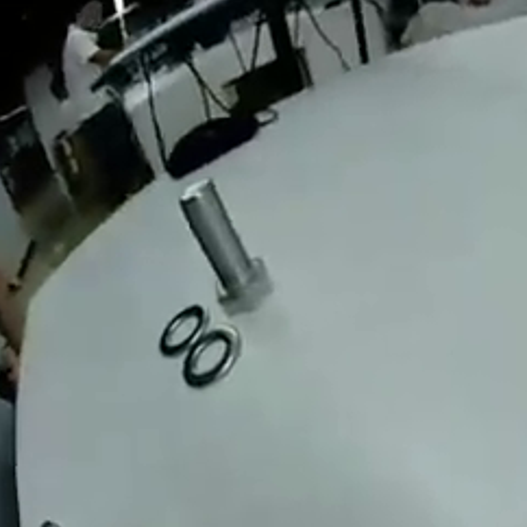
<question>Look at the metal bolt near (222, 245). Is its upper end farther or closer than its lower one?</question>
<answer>Closer.</answer>
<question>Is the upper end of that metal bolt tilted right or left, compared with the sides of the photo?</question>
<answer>Left.</answer>
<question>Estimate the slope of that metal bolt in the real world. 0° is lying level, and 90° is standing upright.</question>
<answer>87°.</answer>
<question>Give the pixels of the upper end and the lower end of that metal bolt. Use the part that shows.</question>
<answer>(190, 185) and (257, 303)</answer>
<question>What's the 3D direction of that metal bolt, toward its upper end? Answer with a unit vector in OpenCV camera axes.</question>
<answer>(-0.47, -0.76, -0.45)</answer>
